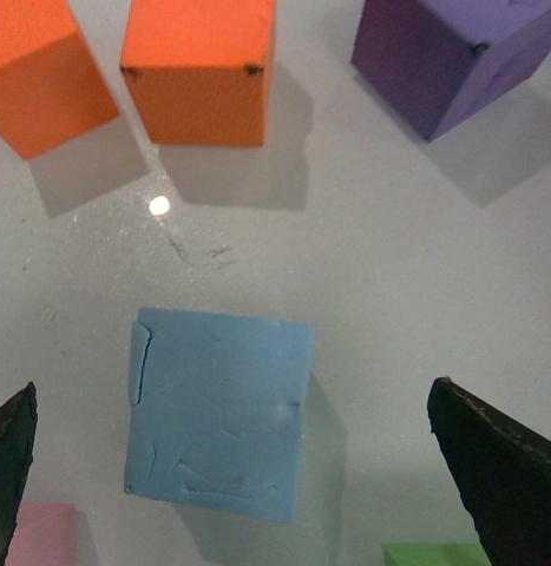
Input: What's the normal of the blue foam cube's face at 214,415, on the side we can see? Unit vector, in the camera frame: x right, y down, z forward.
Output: [0.02, -0.26, -0.96]
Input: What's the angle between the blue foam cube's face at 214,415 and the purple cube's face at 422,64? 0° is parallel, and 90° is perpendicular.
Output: 88°
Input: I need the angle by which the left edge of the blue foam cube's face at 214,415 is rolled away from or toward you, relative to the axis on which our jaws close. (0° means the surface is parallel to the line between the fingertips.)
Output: Away by 11°
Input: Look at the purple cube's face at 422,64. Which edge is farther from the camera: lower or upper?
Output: Lower
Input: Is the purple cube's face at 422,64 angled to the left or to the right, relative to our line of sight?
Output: Left
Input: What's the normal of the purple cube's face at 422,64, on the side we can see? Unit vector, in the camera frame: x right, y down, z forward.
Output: [-0.81, 0.55, -0.20]
